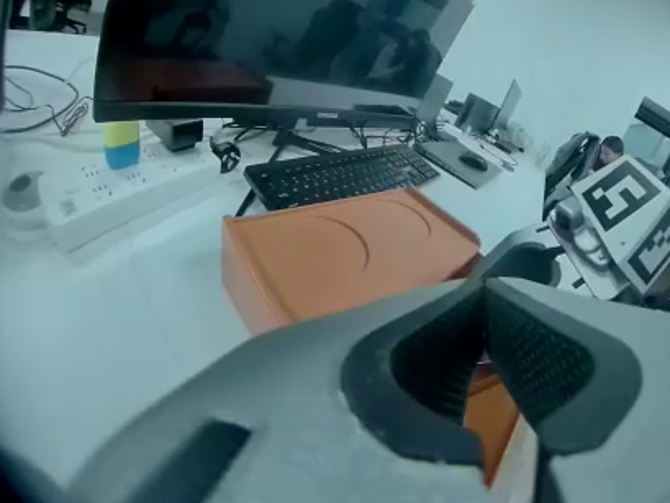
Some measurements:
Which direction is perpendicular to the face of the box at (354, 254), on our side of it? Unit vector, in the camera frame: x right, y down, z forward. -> (0.23, -0.67, -0.71)
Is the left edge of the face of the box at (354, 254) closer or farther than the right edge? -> Closer.
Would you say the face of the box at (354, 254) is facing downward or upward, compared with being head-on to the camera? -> Up.
